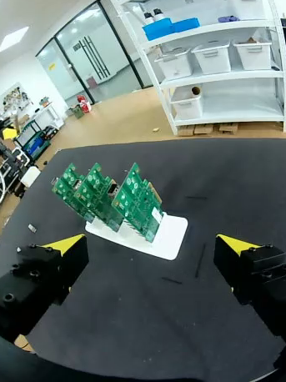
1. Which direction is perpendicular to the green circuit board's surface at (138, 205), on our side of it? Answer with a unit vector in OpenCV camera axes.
[0.82, 0.10, -0.56]
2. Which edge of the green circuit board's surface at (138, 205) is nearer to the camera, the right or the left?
the left edge
